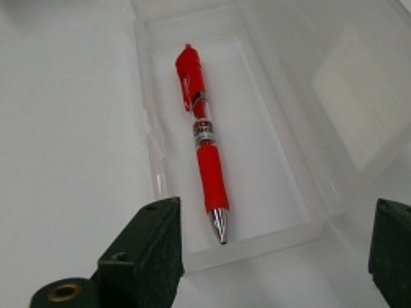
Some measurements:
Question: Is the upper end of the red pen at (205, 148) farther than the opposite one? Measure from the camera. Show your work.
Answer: Ends: upper (184, 45); lower (225, 243)
Axis, lower to upper (right, down, forward): [-0.15, -0.76, 0.63]
Result: Yep

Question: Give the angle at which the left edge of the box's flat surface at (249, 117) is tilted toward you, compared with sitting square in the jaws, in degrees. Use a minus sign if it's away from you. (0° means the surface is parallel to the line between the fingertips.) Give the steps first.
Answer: Normal (right, down, forward): [-0.18, -0.62, -0.77]
Line between the fingertips: [1.00, 0.00, -0.09]
Result: -6

